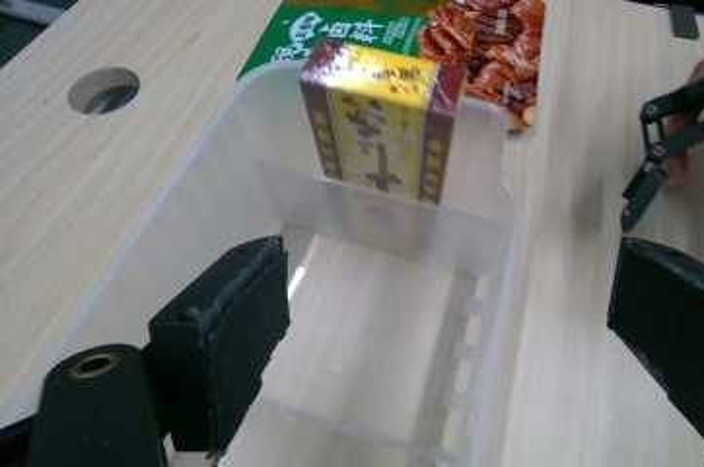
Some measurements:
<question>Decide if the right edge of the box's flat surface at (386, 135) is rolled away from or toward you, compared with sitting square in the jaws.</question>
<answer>toward me</answer>
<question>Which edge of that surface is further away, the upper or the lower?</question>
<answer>the lower edge</answer>
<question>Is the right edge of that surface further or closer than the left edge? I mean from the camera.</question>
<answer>closer</answer>
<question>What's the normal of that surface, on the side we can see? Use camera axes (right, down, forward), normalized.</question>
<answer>[-0.30, 0.86, -0.41]</answer>
